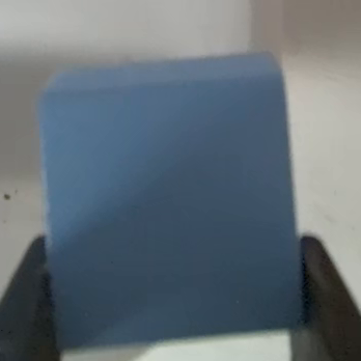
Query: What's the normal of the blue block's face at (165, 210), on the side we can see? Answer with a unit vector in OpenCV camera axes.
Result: [-0.03, 0.28, -0.96]
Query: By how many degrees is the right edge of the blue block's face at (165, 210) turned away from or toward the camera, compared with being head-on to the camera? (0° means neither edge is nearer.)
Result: 3° toward
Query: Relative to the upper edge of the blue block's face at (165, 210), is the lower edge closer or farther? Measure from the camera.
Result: Farther
